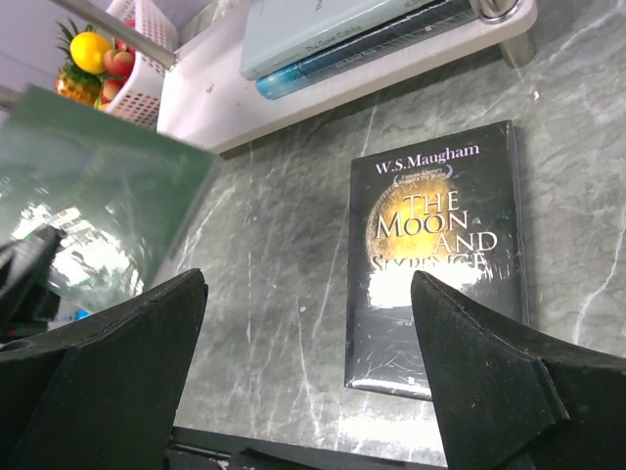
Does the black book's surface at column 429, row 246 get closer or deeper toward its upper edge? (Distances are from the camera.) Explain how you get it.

Normal (right, down, forward): x=-0.63, y=-0.20, z=-0.75
Result: deeper

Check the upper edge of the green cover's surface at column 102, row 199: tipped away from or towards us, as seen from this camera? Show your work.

Normal (right, down, forward): x=-0.21, y=-0.19, z=-0.96
Result: away from us

